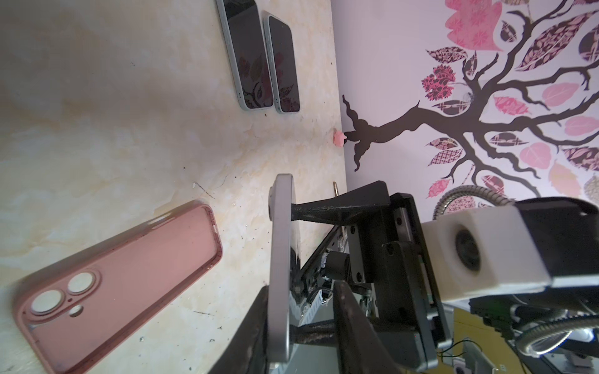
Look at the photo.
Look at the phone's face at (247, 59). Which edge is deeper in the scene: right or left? the right edge
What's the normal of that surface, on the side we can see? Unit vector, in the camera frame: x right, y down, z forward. (0.86, 0.02, -0.51)
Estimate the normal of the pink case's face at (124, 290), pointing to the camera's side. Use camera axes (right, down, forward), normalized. (0.85, 0.02, -0.52)
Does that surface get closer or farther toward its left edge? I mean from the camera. closer
